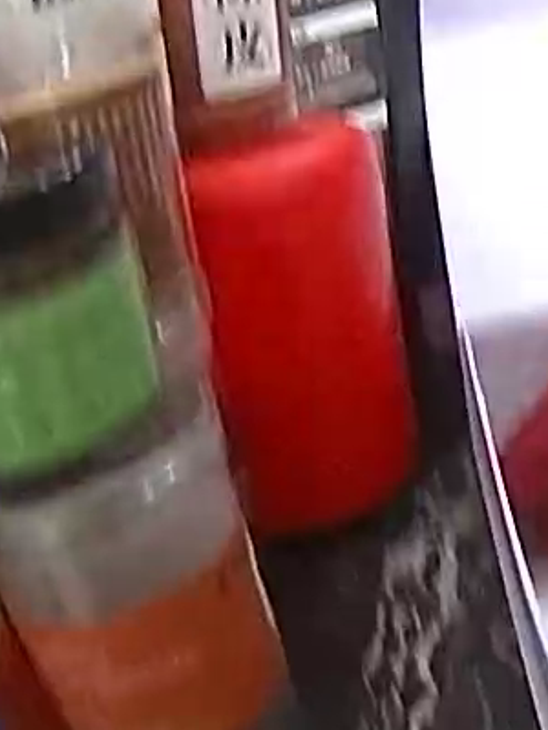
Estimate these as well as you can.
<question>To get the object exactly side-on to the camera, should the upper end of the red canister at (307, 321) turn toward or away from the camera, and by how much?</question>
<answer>turn it 19° away from the camera</answer>
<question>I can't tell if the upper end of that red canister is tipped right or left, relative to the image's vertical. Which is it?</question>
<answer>left</answer>
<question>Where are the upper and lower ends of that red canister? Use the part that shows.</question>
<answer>(278, 119) and (347, 522)</answer>
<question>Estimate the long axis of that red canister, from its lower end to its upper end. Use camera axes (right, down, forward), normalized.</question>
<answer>(-0.20, -0.92, -0.34)</answer>
